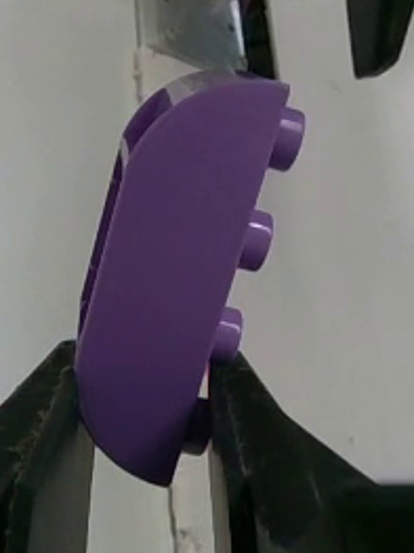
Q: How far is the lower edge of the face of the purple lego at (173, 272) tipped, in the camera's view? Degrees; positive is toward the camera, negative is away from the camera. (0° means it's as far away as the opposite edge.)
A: -16
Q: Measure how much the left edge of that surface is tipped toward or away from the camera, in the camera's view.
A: Toward by 4°.
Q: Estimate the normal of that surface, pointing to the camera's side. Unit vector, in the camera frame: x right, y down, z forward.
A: [0.11, 0.27, -0.96]
